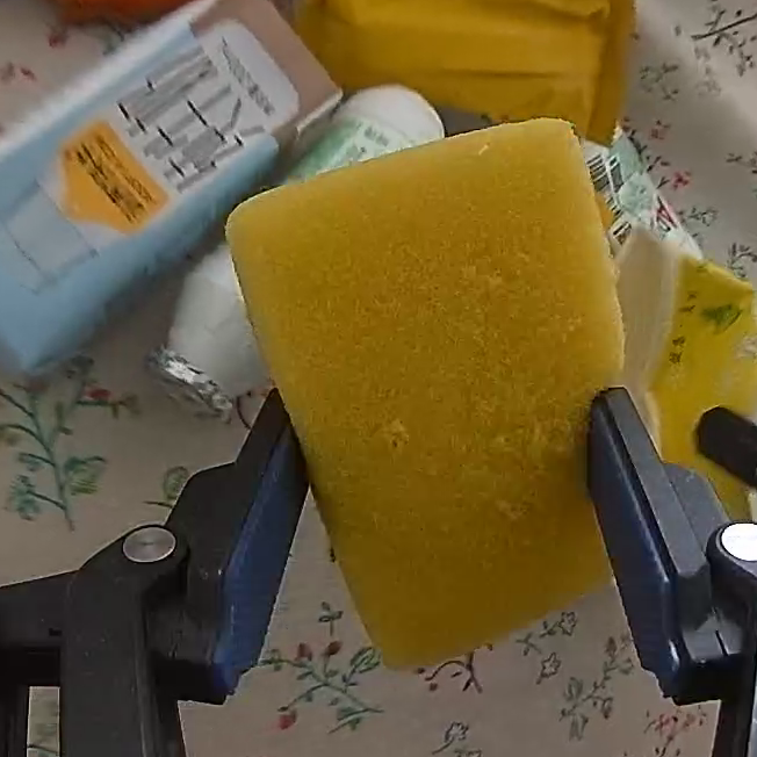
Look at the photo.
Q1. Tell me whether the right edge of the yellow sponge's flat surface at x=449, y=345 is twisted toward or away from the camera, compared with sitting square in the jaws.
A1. away

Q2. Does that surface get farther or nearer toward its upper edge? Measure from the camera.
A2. nearer

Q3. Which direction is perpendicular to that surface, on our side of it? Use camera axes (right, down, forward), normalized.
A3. [0.07, 0.19, -0.98]

